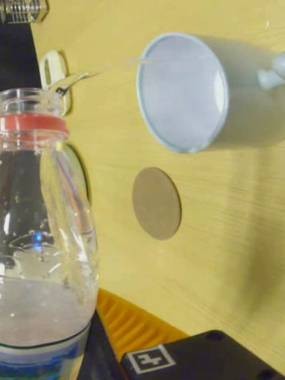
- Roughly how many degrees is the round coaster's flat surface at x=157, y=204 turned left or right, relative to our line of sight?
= 58 degrees left
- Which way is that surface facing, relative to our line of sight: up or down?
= down
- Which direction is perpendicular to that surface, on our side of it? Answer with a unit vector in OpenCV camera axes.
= (-0.86, 0.15, -0.48)
